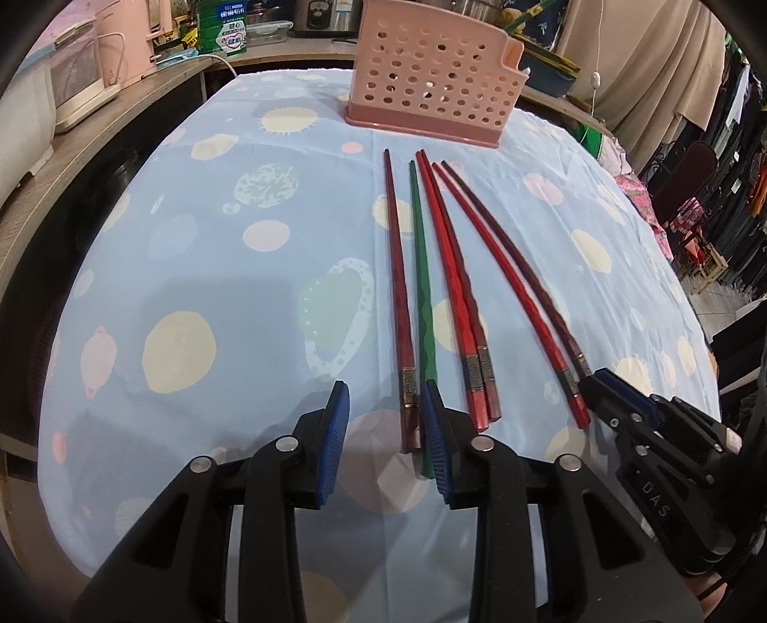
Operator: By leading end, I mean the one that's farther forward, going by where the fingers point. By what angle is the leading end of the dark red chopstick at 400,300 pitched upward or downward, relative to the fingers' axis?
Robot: 45 degrees up
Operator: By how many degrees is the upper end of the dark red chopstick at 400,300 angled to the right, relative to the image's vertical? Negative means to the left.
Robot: -5
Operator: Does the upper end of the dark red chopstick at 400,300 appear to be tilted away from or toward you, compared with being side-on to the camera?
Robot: away
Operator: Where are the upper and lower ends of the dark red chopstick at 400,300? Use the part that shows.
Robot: 386,149 and 411,451
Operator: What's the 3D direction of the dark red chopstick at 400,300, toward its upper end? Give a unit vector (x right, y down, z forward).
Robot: x=-0.04, y=-0.87, z=0.49
